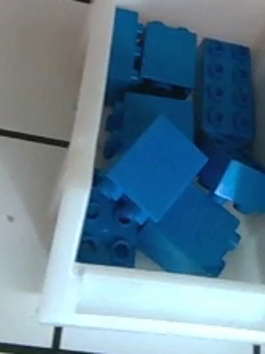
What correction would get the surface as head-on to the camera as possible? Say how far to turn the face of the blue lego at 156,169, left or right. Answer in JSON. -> {"turn": "left", "degrees": 12}
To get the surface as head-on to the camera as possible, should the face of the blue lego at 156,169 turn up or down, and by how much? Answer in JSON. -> {"turn": "down", "degrees": 2}
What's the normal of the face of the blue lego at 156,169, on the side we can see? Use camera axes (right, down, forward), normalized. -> [0.18, -0.02, -0.98]
